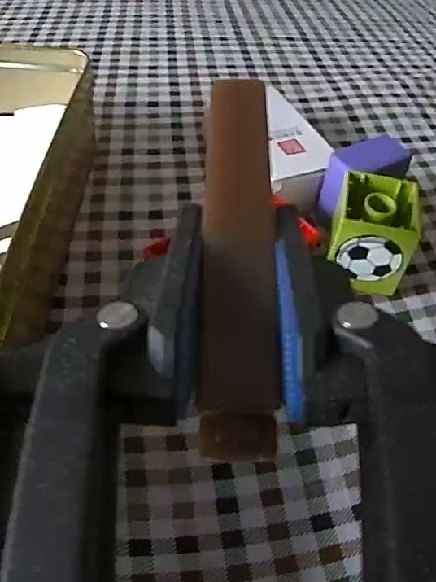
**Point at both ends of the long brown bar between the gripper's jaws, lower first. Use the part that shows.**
(x=237, y=460) and (x=237, y=80)

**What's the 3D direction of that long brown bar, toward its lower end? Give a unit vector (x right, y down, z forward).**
x=-0.02, y=0.93, z=-0.38

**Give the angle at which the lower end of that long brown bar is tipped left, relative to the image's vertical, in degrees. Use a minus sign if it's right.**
0

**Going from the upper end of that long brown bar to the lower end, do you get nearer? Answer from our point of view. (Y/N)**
Y

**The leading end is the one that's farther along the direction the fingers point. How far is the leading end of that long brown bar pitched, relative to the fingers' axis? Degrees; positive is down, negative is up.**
-30

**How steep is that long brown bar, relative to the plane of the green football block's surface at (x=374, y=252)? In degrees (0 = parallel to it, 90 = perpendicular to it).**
67°.

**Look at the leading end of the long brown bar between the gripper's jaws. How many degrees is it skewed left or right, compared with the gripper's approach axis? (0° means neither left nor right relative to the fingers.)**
0°.

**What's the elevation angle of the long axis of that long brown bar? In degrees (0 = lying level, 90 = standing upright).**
14°.

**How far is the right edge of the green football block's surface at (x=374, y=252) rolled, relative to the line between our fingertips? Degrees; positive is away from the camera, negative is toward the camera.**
-14

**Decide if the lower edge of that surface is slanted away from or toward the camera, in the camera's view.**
Away from the camera.

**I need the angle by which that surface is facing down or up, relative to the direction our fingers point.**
Down by 12°.

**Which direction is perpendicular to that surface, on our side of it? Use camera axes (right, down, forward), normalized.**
x=-0.26, y=0.74, z=-0.62

